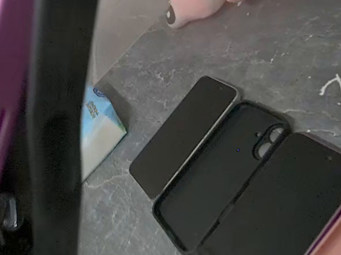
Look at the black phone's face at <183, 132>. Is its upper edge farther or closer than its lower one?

farther

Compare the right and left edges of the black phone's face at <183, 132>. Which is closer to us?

right

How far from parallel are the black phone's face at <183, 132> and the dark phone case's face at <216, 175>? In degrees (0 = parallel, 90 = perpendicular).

1 deg

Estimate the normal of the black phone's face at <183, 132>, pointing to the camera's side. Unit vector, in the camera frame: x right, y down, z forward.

x=-0.57, y=-0.55, z=-0.62

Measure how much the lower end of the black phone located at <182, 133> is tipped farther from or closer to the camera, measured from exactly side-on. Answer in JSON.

{"direction": "closer", "degrees": 4}

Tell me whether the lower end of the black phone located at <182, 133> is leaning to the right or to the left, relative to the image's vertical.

left

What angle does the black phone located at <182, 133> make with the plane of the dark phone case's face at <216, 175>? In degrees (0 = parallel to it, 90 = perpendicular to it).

1 deg

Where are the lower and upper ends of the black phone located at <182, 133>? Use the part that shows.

<139, 187> and <225, 79>

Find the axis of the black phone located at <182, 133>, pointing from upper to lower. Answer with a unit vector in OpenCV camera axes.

x=-0.66, y=0.75, z=-0.06

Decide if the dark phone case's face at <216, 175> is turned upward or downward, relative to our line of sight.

up

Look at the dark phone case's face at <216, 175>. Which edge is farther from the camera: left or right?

left

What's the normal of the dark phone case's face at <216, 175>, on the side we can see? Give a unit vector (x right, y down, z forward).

x=-0.55, y=-0.56, z=-0.62

